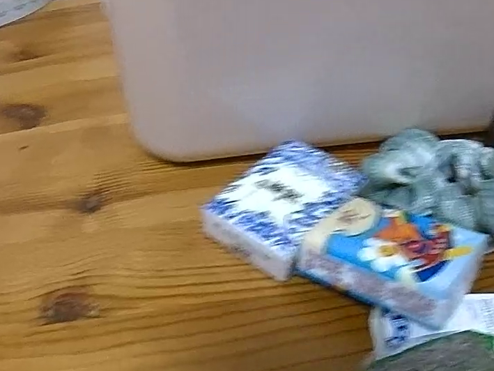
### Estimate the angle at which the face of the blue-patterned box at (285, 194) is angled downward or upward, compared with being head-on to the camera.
45 degrees upward

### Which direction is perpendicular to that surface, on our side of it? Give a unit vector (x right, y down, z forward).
(0.01, -0.72, -0.69)

